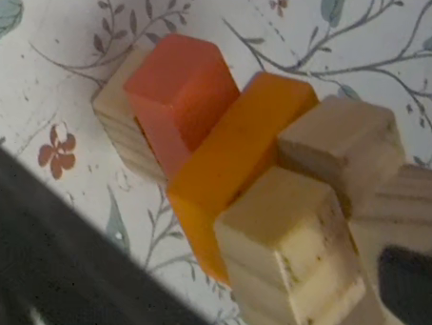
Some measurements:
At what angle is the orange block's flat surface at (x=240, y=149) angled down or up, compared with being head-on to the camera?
up by 47°
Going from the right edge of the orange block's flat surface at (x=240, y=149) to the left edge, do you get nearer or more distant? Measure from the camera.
more distant
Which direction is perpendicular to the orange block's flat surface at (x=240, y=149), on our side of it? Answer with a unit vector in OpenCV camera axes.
[-0.21, -0.71, -0.68]
